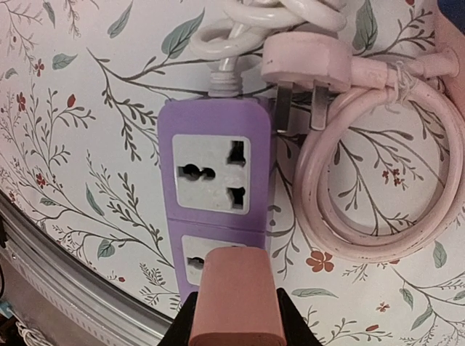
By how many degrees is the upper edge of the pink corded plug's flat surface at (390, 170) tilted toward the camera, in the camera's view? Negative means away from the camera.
19
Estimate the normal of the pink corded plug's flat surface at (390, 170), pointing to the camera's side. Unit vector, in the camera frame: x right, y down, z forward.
x=-0.26, y=0.32, z=-0.91
